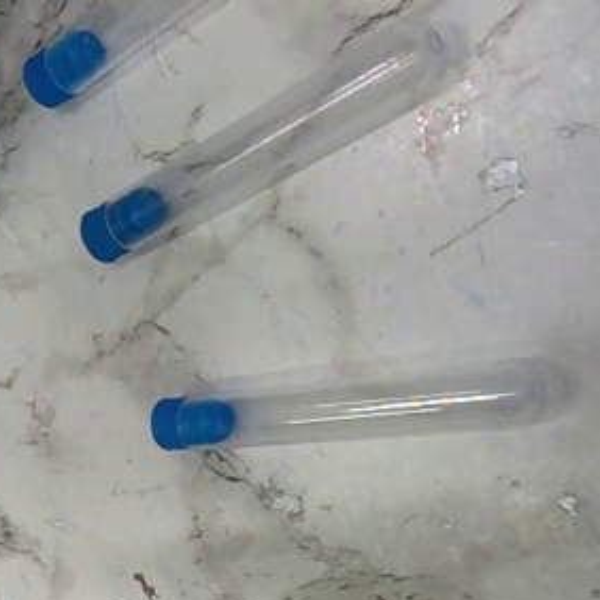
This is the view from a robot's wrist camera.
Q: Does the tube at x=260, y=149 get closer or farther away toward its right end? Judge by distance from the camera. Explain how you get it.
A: Ends: right x=461, y=33; left x=88, y=249
Axis, left to right (right, down, forward): x=0.83, y=-0.34, z=-0.43
Result: Closer.
